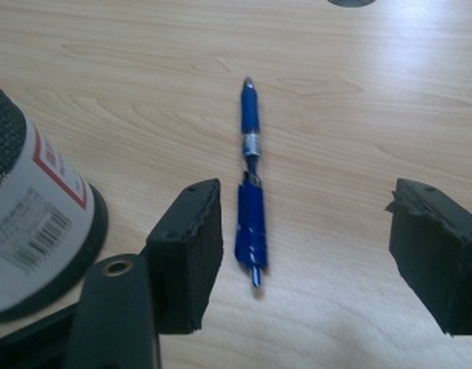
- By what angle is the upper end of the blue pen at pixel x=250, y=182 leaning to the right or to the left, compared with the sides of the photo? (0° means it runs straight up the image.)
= 1 deg to the left
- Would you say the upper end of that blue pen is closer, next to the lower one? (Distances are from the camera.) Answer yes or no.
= no
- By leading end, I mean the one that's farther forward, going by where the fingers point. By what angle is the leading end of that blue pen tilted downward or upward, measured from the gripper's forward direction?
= 39 deg upward
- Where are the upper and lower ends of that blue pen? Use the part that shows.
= x=249, y=77 and x=252, y=287
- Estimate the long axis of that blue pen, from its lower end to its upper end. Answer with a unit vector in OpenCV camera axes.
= (0.01, -0.83, 0.55)
